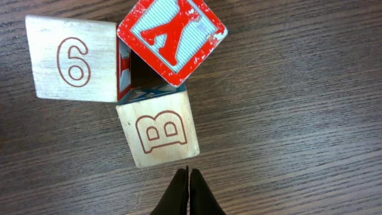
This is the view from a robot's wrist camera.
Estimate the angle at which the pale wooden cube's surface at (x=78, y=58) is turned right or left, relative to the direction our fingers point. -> 6 deg right
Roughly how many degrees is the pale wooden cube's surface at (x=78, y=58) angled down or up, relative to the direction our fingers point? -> 7 deg up
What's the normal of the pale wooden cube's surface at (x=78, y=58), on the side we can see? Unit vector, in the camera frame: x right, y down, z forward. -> [0.10, 0.30, -0.95]
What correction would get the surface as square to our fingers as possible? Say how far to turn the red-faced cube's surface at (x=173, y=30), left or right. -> turn it 6 deg left
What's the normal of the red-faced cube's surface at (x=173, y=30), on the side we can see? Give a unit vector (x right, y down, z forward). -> [0.10, 0.28, -0.95]
